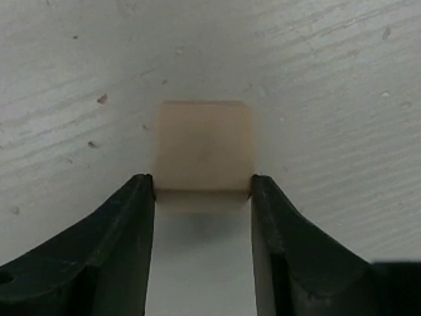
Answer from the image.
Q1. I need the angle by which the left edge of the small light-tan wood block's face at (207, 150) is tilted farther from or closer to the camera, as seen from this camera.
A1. 2 degrees closer

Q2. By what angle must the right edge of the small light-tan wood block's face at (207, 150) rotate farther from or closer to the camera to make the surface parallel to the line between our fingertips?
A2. turn it 3 degrees closer to the camera

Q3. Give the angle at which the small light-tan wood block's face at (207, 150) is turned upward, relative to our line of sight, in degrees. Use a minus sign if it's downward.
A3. -1

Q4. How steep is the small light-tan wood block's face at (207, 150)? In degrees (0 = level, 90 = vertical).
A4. 21 degrees

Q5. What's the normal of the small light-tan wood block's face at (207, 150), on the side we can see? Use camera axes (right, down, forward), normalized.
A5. (0.03, 0.03, -1.00)

